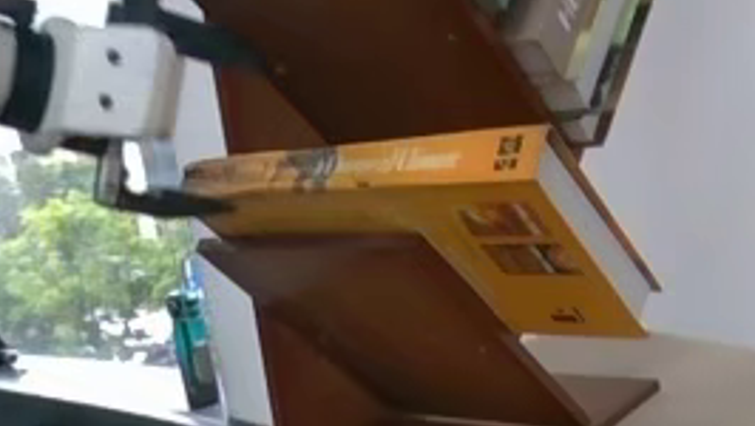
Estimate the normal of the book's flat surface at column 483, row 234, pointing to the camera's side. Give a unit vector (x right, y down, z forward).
x=-0.29, y=0.83, z=-0.47
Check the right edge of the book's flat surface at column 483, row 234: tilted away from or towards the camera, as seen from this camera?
Towards the camera
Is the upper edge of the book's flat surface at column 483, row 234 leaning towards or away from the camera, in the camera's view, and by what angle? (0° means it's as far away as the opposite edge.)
Towards the camera by 60 degrees
